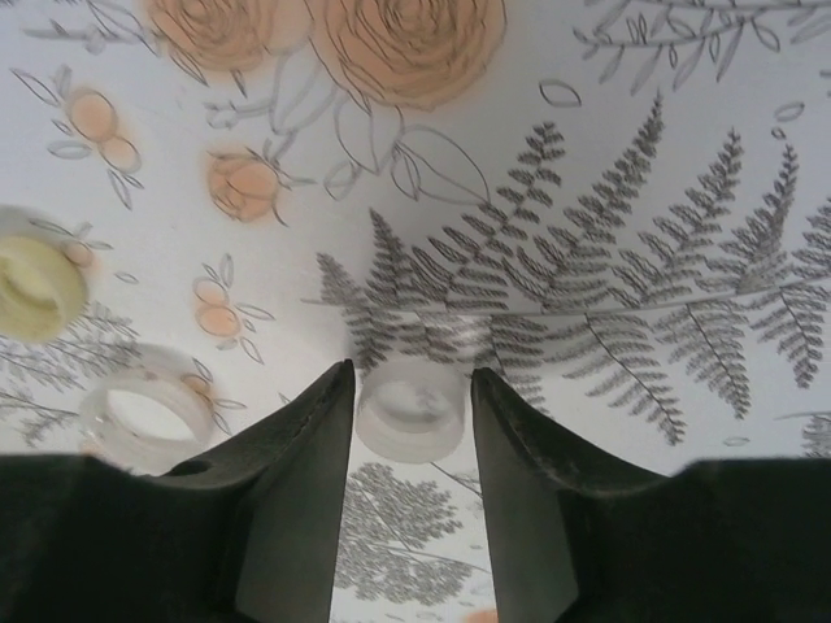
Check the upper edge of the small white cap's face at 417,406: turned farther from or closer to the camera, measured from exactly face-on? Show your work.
Normal (right, down, forward): (-0.10, 0.35, -0.93)
Result: Closer

